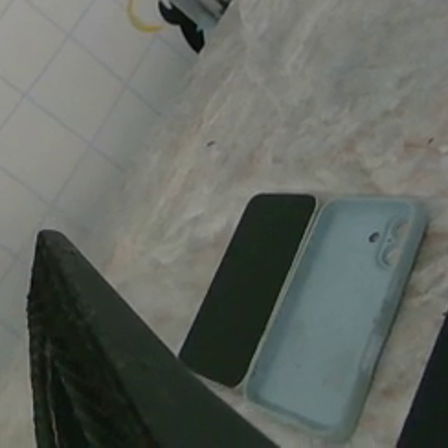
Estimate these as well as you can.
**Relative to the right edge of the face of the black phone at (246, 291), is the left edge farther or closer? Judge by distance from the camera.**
Farther.

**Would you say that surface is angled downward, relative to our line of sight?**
No.

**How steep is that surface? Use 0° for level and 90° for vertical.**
2 degrees.

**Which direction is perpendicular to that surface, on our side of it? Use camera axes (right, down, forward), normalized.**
x=-0.66, y=-0.51, z=-0.55

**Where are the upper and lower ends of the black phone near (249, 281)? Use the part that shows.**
(292, 186) and (204, 378)

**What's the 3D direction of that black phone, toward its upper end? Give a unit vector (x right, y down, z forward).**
x=0.43, y=-0.86, z=0.29

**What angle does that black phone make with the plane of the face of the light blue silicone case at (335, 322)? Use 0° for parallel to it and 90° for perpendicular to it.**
0 degrees.

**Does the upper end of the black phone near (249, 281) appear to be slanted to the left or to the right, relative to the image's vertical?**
To the right.

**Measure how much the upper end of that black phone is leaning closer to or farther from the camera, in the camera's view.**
14 degrees farther from the camera.

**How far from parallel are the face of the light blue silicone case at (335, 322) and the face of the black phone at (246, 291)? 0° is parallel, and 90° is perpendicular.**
1 degree.

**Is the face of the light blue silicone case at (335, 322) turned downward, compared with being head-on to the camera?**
No.

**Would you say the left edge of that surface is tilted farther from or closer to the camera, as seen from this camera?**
Farther from the camera.

